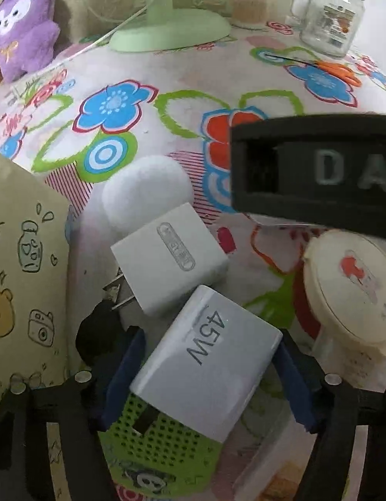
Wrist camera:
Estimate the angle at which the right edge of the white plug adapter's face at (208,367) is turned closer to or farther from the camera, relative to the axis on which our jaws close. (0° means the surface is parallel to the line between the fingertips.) farther from the camera by 7°
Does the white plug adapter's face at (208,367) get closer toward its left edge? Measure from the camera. yes
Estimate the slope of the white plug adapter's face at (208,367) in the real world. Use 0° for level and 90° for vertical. 16°
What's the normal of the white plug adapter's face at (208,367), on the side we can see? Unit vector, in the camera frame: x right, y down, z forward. (0.10, -0.51, -0.85)
